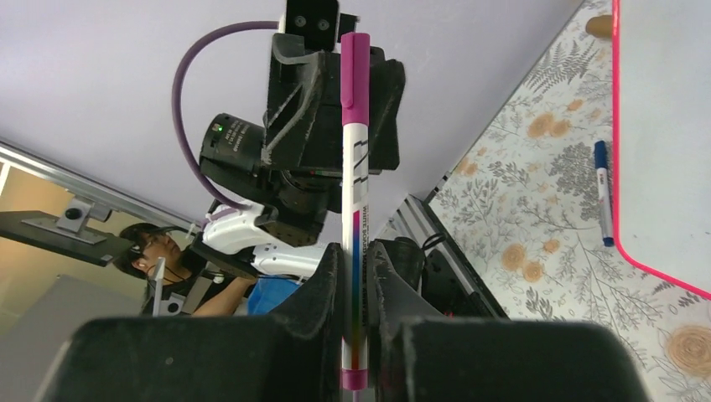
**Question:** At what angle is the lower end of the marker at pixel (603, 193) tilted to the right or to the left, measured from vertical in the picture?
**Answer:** To the right by 6°.

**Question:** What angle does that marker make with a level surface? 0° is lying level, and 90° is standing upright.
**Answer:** 1°.

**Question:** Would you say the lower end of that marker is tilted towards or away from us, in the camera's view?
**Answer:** Towards us.

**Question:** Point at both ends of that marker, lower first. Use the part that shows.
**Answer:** (609, 246) and (598, 141)

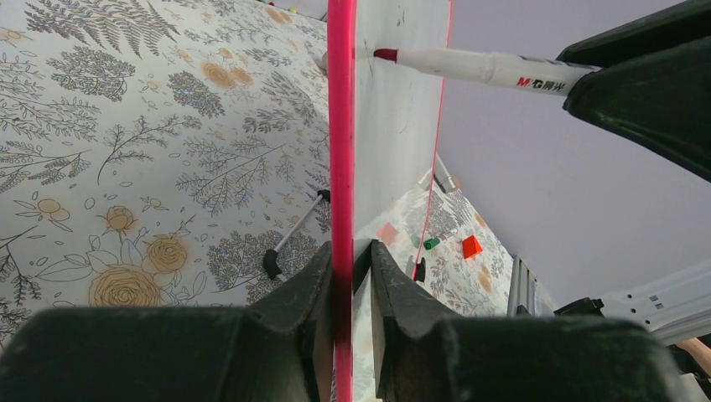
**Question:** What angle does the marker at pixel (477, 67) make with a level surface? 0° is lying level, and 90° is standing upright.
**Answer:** 37°.

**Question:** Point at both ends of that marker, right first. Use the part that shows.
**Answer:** (594, 84) and (374, 53)

